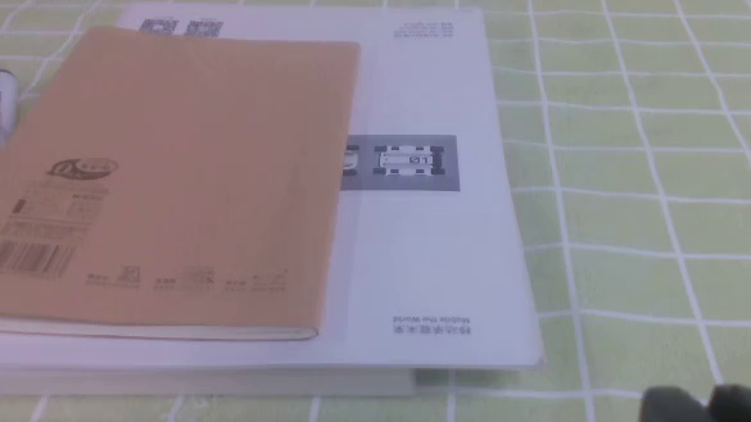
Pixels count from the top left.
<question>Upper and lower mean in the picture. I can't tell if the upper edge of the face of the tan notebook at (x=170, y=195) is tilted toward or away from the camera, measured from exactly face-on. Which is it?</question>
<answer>Away from the camera.</answer>
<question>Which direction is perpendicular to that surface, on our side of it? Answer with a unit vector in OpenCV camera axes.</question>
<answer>(0.02, -0.78, -0.62)</answer>
